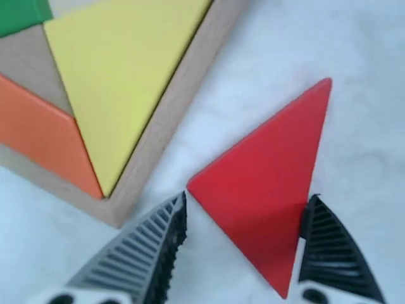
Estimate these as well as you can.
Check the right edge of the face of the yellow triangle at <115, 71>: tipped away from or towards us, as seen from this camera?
towards
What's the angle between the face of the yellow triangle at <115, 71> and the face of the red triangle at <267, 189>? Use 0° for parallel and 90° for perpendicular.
3 deg
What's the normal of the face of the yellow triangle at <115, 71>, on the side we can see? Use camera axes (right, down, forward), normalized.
(-0.11, 0.23, -0.97)
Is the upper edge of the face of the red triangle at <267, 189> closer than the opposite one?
yes
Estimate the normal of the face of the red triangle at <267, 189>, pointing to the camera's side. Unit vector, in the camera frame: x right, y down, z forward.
(-0.10, 0.28, -0.95)
